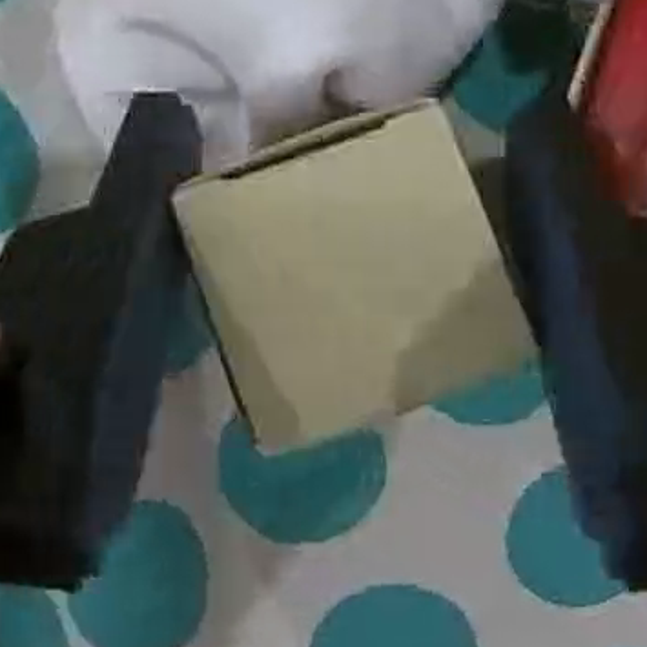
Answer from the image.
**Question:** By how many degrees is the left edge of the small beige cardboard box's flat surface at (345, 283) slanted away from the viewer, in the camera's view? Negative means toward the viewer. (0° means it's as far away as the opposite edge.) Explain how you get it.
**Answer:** Normal (right, down, forward): x=0.02, y=0.13, z=-0.99
Result: -2

